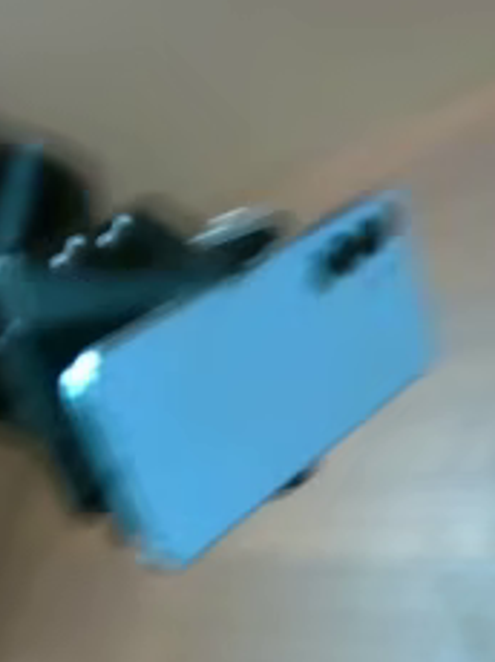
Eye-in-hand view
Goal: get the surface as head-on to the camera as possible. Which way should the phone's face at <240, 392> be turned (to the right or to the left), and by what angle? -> Turn it left by 39 deg.
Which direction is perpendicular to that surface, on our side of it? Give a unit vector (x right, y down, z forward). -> [0.63, 0.03, -0.77]
